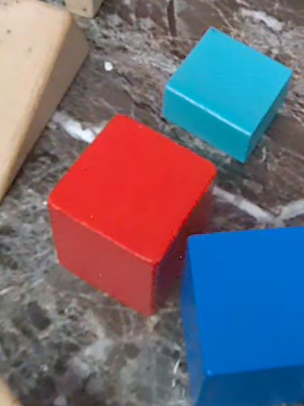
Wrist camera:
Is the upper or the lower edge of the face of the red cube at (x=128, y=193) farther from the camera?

upper

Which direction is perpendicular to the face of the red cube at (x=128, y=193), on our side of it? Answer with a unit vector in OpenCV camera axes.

(0.01, -0.50, -0.87)

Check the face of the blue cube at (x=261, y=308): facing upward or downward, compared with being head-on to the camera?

up

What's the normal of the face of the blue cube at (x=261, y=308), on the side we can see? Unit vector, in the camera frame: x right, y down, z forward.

(0.01, -0.49, -0.87)

